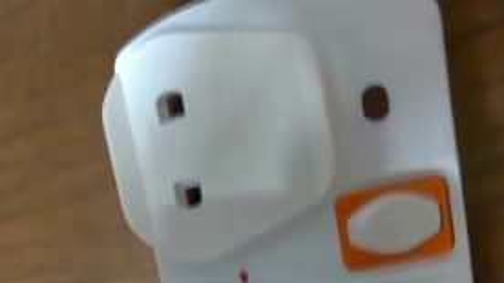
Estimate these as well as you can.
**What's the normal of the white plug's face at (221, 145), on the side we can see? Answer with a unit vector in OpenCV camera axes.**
x=-0.28, y=0.00, z=-0.96

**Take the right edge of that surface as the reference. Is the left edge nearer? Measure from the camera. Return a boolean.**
false

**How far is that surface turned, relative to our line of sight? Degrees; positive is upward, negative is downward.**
-1

